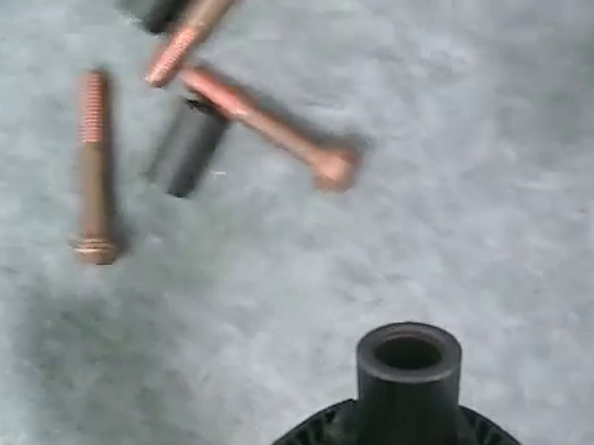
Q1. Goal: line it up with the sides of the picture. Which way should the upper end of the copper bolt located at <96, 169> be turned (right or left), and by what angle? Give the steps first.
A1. Ends: upper <95, 69>; lower <97, 264>
Result: turn it right by 1 degree

